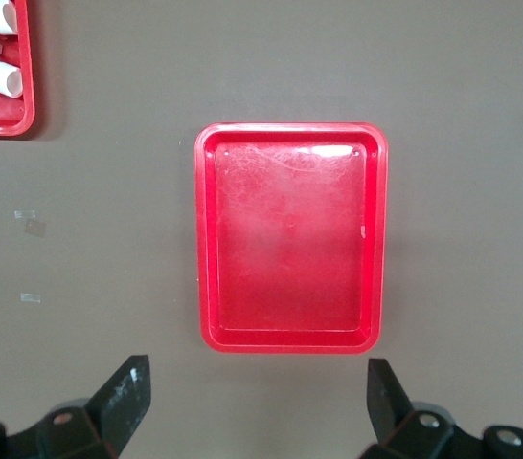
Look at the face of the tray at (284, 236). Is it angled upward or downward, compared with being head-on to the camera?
down
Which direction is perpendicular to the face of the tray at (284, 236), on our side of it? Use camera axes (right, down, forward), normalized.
(-0.08, 0.15, -0.99)
